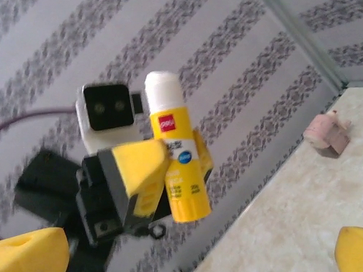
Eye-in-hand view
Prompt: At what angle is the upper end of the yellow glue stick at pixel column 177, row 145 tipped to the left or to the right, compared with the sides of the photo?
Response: 12° to the left.

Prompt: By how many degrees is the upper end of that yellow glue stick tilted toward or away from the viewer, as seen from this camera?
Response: 0°.

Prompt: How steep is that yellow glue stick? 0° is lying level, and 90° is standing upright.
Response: 51°.

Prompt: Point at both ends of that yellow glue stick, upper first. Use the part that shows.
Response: column 161, row 70 and column 194, row 220

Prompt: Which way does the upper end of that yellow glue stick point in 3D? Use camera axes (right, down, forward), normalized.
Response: [-0.22, -0.98, 0.03]

